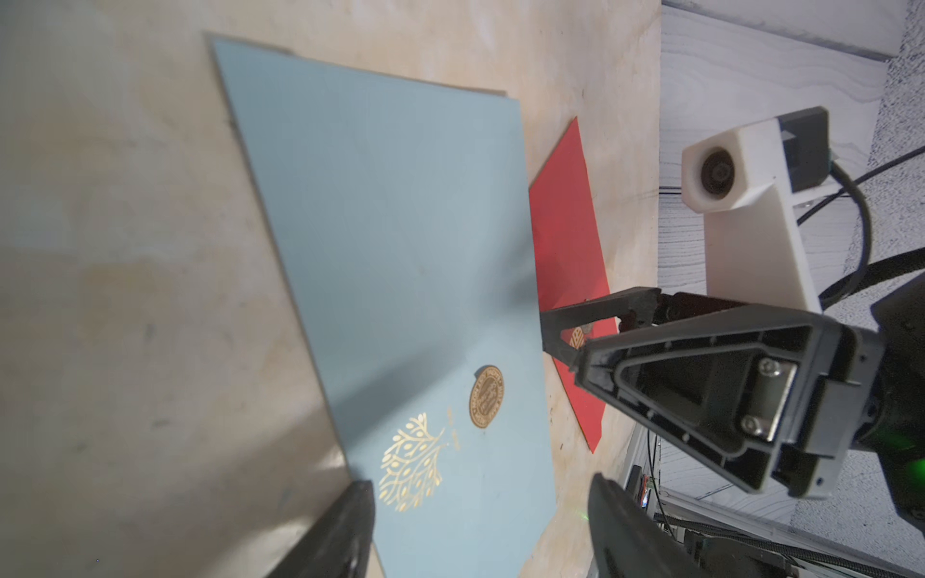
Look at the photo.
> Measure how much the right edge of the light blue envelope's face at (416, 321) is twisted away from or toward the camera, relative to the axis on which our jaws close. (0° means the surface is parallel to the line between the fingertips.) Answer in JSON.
{"direction": "away", "degrees": 52}
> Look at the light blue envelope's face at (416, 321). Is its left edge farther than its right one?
Nope.
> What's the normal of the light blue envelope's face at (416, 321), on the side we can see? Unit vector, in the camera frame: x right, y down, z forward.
x=0.77, y=0.06, z=-0.64
